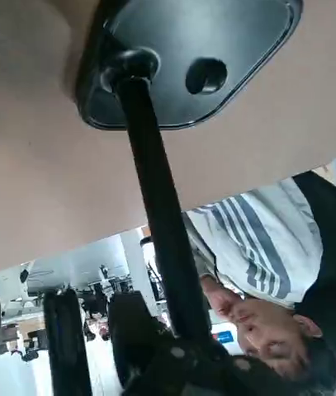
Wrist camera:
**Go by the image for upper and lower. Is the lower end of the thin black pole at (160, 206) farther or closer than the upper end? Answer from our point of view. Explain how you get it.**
Ends: lower (193, 343); upper (129, 76)
Axis, upper to lower (right, down, forward): (0.22, 0.92, -0.31)
Result: closer

